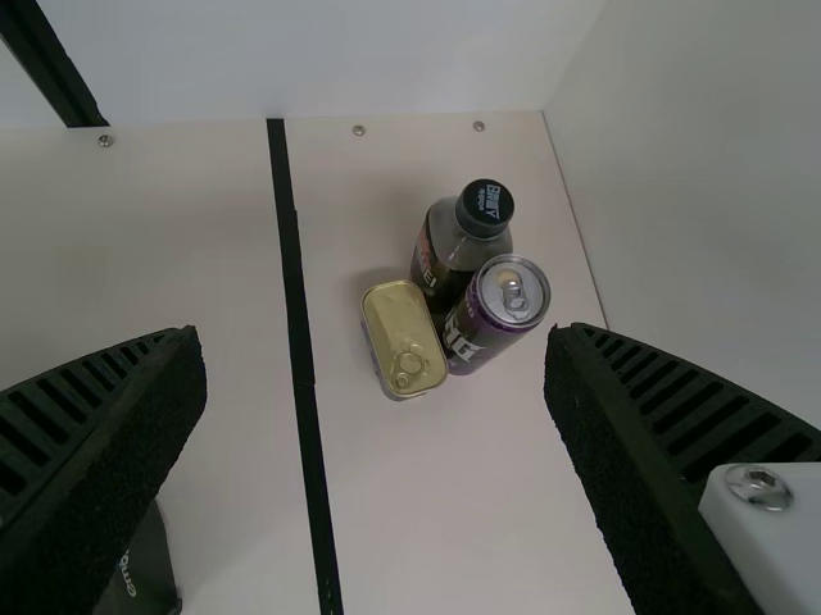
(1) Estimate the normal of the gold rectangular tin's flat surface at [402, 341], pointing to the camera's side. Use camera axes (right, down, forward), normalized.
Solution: x=0.10, y=-0.30, z=-0.95
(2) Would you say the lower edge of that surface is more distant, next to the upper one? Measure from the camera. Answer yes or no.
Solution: No
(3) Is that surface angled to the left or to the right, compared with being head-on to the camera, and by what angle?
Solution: 5° to the right
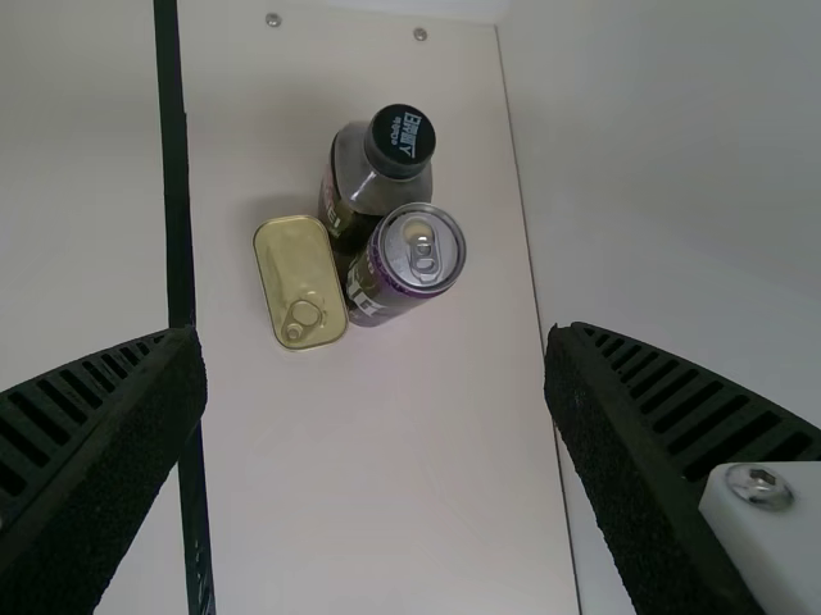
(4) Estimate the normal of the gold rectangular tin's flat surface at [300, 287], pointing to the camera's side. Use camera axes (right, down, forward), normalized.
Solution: x=0.24, y=-0.13, z=-0.96
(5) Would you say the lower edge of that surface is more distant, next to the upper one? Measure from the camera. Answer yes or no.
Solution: No
